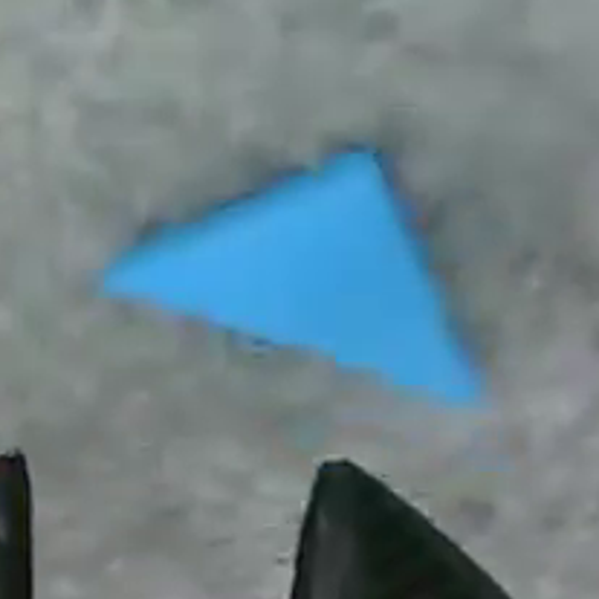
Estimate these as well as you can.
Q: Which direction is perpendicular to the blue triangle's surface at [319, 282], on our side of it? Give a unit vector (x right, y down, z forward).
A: (0.00, 0.49, -0.87)
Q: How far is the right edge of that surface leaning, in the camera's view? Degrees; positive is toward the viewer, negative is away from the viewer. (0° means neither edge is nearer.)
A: -1
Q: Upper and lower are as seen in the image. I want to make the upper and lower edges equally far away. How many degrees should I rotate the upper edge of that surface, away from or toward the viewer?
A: turn it 28° away from the viewer
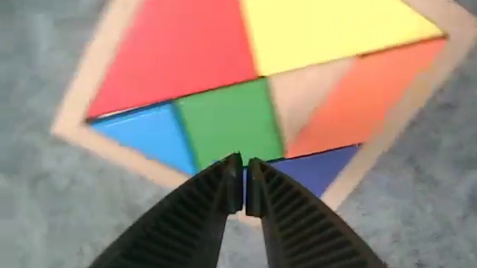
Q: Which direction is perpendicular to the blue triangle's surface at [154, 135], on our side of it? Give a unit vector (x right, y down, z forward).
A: (-0.03, 0.46, -0.89)
